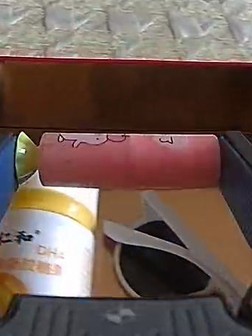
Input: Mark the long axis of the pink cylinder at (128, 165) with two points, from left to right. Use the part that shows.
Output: (38, 159) and (219, 169)
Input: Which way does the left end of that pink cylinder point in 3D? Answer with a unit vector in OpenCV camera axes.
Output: [-1.00, -0.06, 0.07]
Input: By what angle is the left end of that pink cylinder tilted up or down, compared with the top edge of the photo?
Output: Up by 3 deg
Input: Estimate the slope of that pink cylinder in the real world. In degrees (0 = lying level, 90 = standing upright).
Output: 7 deg
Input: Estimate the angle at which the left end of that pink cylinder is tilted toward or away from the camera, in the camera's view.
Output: Away from the camera by 4 deg
